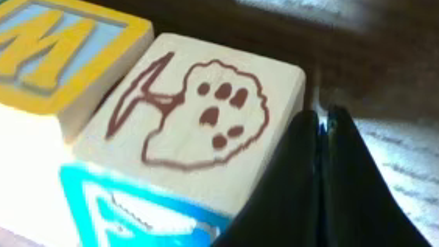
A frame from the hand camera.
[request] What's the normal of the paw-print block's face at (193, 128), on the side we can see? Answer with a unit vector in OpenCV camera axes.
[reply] (-0.05, -0.55, -0.83)
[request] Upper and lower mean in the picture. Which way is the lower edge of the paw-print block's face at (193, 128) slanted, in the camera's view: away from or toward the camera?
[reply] toward
